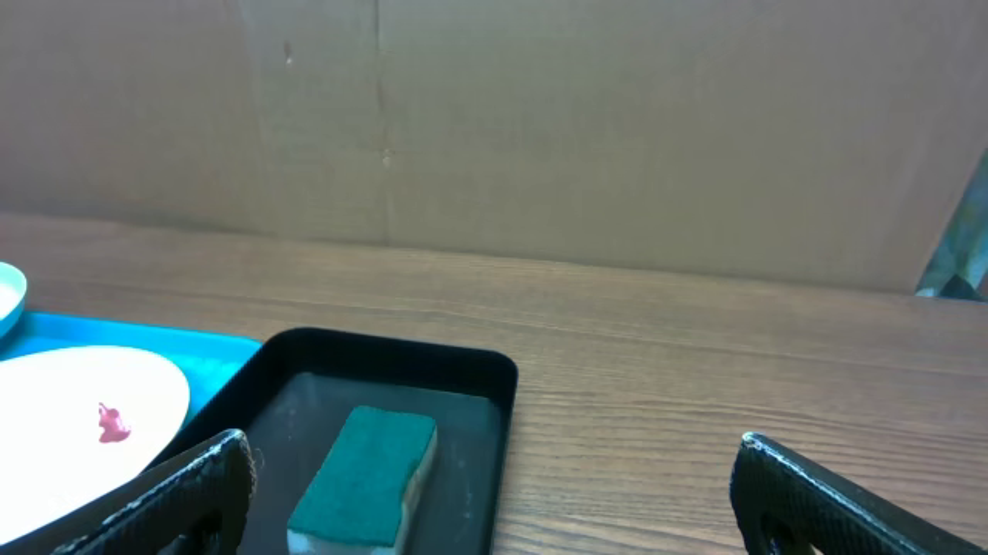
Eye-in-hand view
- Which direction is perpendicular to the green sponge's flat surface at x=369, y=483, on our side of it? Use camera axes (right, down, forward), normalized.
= [0.05, -0.90, -0.43]
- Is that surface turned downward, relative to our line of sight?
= No
